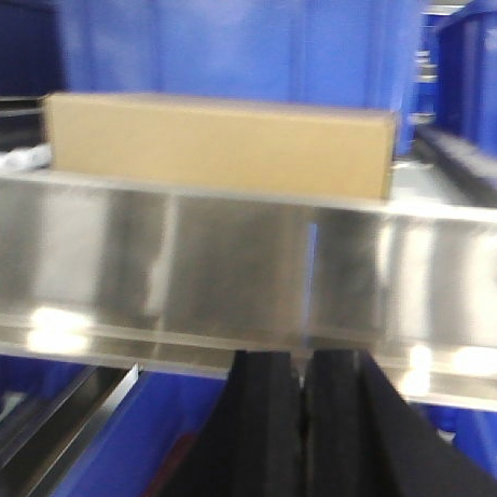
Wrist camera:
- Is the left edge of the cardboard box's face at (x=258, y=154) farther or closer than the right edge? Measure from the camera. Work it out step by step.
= Normal (right, down, forward): x=-0.25, y=0.28, z=-0.92
Result: farther
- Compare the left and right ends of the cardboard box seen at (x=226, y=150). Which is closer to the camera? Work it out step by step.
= Ends: left (x=43, y=133); right (x=392, y=164)
Axis, right to left (right, down, forward): x=-0.96, y=-0.12, z=0.24
Result: the right end
